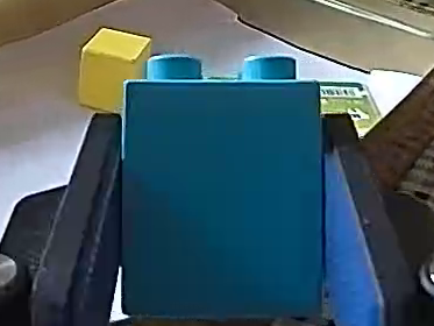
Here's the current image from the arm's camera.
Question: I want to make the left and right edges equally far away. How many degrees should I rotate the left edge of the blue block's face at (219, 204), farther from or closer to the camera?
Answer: Turn it closer to the camera by 2°.

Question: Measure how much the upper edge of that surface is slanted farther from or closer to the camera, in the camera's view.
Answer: Closer to the camera by 6°.

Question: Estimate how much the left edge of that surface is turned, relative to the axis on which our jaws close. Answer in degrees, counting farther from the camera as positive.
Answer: 2

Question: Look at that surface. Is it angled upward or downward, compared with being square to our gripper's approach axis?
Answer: Upward.

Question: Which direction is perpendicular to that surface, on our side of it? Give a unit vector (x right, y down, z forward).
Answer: x=-0.03, y=0.05, z=-1.00

